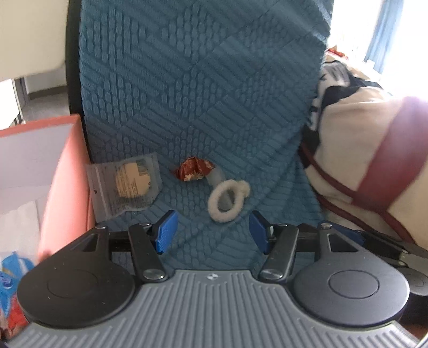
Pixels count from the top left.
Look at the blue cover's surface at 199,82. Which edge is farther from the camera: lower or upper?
lower
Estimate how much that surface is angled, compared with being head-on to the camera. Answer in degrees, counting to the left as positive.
-14
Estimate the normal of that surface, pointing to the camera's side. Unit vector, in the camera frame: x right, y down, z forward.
[0.30, 0.62, -0.72]
